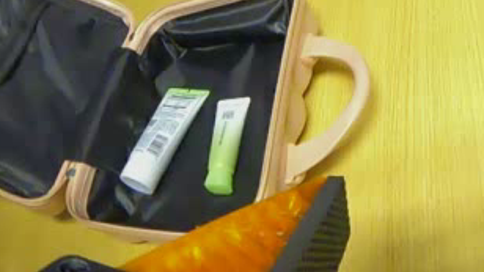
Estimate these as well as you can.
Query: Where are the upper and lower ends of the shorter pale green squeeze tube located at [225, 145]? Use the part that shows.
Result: [234, 95] and [217, 195]
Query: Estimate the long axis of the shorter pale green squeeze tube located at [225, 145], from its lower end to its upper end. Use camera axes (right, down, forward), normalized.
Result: [0.13, -0.78, 0.61]
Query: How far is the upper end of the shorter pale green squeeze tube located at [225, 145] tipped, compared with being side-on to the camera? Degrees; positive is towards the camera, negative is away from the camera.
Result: -37
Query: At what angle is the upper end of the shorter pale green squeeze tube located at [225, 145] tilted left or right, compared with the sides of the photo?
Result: Right by 10°.
